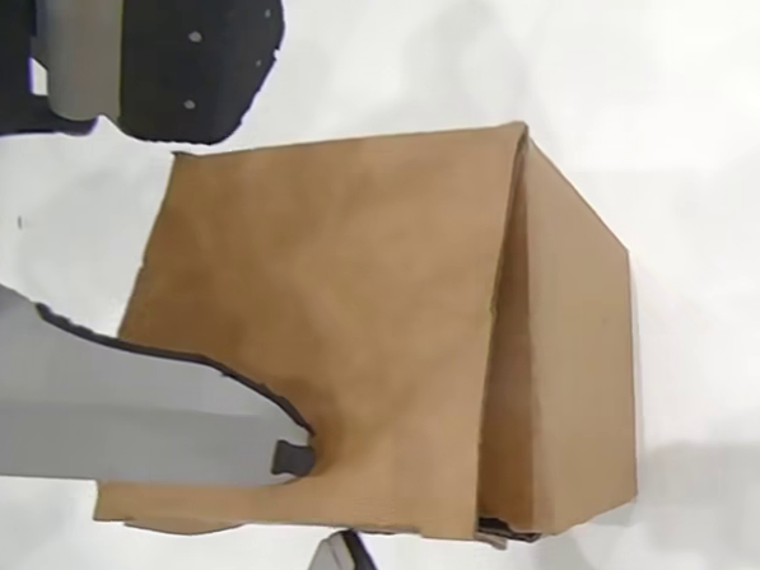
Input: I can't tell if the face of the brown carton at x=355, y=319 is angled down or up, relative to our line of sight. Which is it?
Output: Up.
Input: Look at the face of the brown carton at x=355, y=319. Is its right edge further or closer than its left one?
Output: Closer.
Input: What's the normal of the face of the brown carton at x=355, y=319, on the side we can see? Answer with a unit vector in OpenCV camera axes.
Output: x=-0.53, y=-0.43, z=-0.73
